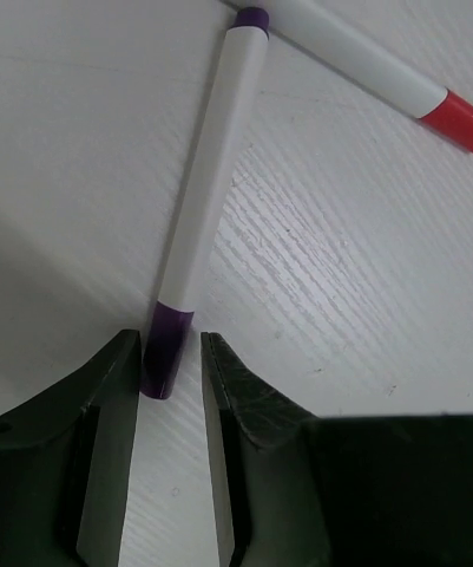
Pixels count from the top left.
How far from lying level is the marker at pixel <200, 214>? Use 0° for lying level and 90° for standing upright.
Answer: 1°
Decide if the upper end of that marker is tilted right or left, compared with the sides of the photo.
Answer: Right
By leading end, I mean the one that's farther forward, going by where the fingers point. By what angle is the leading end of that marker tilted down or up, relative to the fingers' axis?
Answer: Up by 45°
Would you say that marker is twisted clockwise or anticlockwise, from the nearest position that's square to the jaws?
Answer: Clockwise
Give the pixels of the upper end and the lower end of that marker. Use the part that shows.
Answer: <257, 7> and <150, 397>
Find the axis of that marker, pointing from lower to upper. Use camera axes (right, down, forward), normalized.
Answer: (0.27, -0.96, -0.06)
